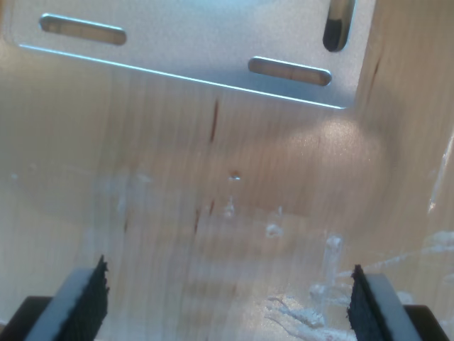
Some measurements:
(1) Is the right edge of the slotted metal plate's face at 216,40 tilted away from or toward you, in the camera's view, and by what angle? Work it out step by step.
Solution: Normal (right, down, forward): x=-0.01, y=0.18, z=-0.98
Result: Toward by 2 deg
